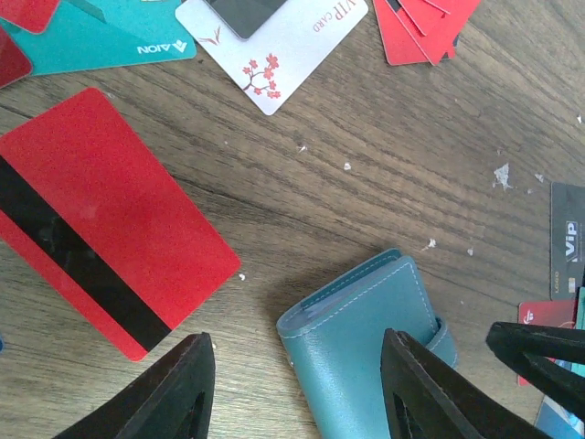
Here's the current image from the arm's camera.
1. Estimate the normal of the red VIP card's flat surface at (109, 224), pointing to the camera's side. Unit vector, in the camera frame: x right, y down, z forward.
(0.45, -0.04, -0.89)
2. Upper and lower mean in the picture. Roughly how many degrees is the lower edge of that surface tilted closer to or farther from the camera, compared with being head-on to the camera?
closer by 1 degree
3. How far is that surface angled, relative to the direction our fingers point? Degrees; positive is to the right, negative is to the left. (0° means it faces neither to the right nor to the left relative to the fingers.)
30
